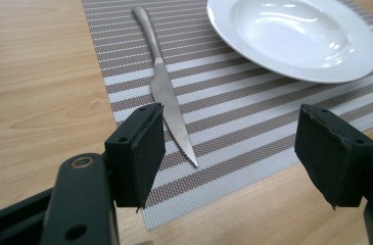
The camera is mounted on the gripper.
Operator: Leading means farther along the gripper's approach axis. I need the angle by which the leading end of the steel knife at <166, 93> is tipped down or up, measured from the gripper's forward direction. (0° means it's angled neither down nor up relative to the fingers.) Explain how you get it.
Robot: Ends: upper <141, 6>; lower <189, 169>
Axis, lower to upper (right, down, forward): x=-0.26, y=-0.81, z=0.53
Fingers: x=0.13, y=-0.30, z=0.95
Result: 42 degrees up
